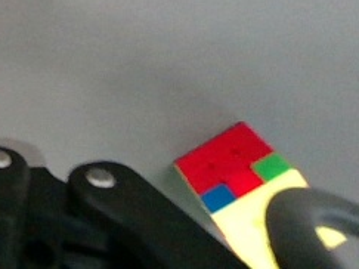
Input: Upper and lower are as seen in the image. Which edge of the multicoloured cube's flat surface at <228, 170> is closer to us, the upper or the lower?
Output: lower
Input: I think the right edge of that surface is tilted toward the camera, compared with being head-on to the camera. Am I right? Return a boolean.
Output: true
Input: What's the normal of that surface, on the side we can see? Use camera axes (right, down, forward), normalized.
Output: [-0.43, -0.67, -0.61]
